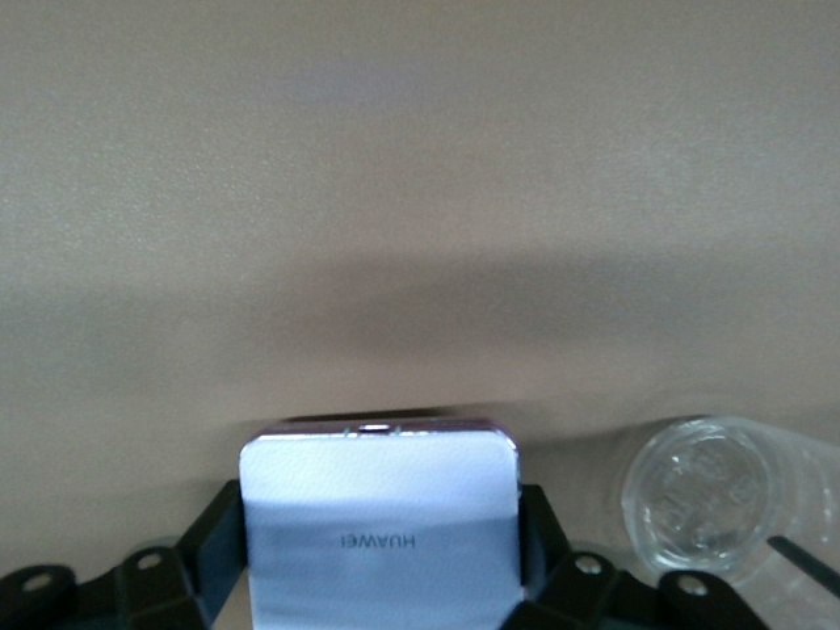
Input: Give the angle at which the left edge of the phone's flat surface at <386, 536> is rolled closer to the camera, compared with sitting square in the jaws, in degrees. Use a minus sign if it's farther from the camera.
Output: -2
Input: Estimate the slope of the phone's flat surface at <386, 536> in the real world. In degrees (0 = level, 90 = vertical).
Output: 8 deg.
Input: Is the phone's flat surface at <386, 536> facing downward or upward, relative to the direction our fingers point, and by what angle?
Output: Up by 3 deg.
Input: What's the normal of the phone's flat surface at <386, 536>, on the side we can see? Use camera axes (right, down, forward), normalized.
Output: (-0.04, 0.06, -1.00)
